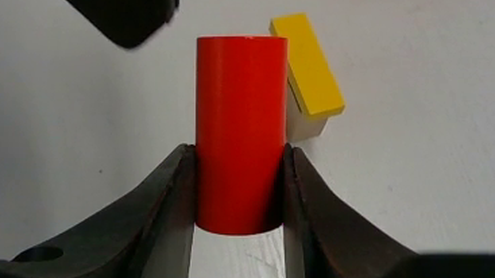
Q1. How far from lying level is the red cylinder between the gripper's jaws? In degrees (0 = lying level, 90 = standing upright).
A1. 31°

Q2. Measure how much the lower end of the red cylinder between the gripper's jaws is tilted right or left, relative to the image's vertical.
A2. 3° left

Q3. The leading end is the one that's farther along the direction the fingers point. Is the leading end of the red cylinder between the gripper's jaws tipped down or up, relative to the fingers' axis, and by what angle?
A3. 42° up

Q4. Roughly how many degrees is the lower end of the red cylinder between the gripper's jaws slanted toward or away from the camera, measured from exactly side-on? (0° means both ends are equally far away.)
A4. 7° away

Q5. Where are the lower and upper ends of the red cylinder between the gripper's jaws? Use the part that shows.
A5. <235, 234> and <245, 36>

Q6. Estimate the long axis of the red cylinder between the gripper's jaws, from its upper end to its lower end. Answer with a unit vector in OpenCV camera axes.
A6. x=-0.05, y=0.99, z=0.13

